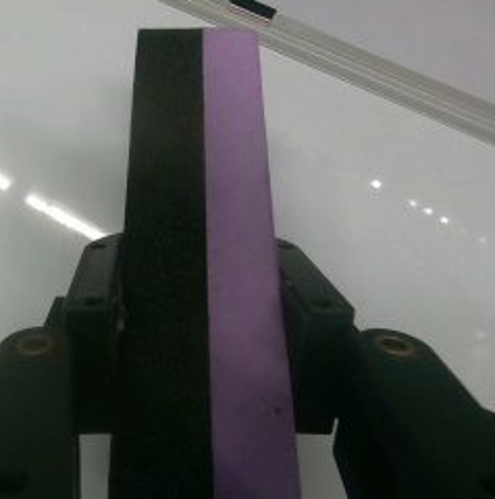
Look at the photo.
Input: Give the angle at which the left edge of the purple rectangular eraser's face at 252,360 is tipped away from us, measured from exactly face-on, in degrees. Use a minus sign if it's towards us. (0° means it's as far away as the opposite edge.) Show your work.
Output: Normal (right, down, forward): (0.22, -0.46, -0.86)
Result: -14
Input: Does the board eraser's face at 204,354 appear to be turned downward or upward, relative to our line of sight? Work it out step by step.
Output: Normal (right, down, forward): (0.20, -0.46, -0.86)
Result: Upward.
